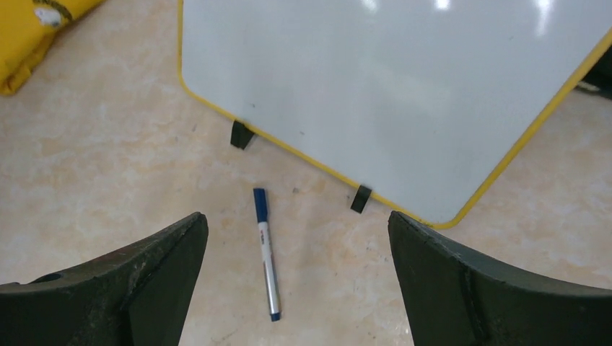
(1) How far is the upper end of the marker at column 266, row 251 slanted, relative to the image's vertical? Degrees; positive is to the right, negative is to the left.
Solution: -8
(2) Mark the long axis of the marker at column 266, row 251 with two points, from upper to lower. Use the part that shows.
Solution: column 257, row 188 and column 276, row 321
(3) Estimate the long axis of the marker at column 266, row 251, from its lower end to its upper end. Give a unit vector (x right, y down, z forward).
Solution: (-0.18, -0.94, 0.29)
